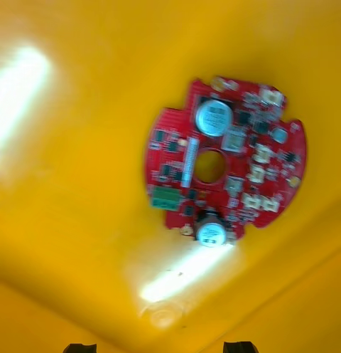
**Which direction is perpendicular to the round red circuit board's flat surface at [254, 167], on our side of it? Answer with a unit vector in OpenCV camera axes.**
x=0.00, y=0.28, z=-0.96

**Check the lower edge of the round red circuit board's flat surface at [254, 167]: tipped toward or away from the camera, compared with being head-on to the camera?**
Away from the camera

